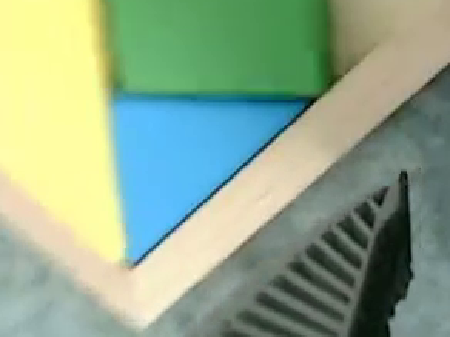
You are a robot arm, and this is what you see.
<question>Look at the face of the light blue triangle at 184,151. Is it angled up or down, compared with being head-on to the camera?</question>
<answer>Down.</answer>
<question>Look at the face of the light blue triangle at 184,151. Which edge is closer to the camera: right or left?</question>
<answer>Right.</answer>
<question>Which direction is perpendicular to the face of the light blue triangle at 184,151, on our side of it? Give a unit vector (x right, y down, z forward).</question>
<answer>(-0.33, 0.43, -0.84)</answer>
